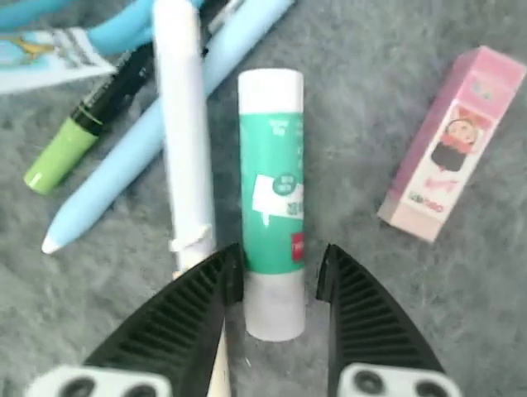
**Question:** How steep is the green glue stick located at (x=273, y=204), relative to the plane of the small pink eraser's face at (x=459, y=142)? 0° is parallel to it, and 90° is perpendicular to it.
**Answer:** 4°

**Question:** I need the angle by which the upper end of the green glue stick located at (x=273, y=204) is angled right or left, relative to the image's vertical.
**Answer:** 2° left

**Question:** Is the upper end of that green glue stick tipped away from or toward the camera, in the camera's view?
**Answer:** toward the camera

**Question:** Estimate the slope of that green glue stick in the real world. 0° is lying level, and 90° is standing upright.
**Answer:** 3°

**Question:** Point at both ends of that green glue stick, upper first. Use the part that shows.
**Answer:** (x=269, y=68) and (x=277, y=341)

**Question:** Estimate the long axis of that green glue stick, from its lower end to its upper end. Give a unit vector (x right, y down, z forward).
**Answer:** x=-0.04, y=-0.98, z=-0.17

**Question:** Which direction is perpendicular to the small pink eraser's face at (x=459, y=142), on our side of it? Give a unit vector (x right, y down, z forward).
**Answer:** x=-0.05, y=0.11, z=-0.99

